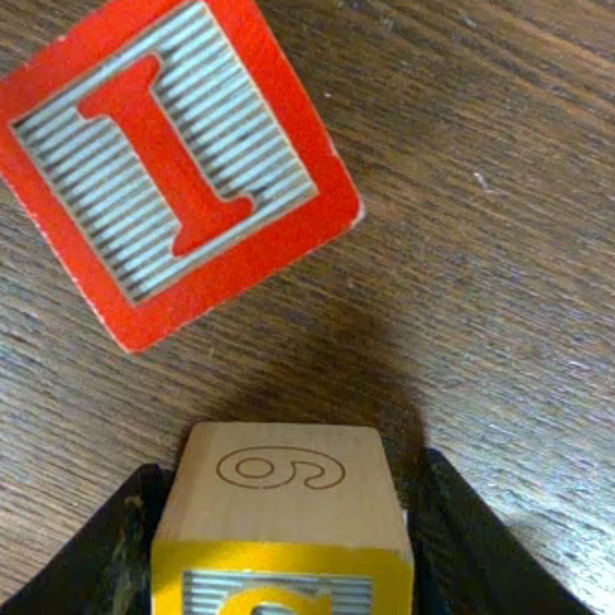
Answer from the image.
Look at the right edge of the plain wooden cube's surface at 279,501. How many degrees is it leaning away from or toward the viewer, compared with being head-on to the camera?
2° away
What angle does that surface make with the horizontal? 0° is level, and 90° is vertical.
85°
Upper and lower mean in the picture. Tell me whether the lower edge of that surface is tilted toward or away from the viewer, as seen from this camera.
toward
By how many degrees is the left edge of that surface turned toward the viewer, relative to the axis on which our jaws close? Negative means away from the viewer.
0
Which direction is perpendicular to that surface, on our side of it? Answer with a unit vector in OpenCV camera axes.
x=0.03, y=-0.94, z=-0.33
